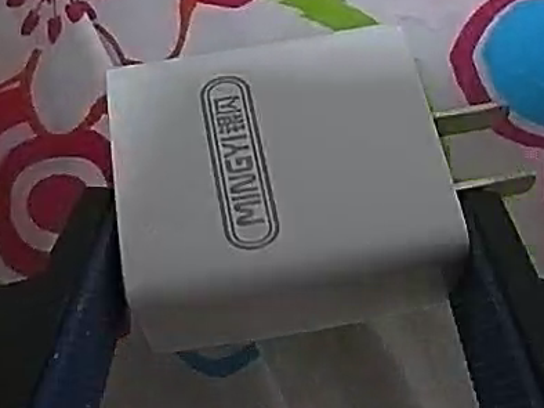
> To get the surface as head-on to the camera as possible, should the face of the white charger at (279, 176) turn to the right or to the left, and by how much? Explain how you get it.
Normal (right, down, forward): [-0.05, -0.43, -0.90]
Result: Turn it right by 3 degrees.
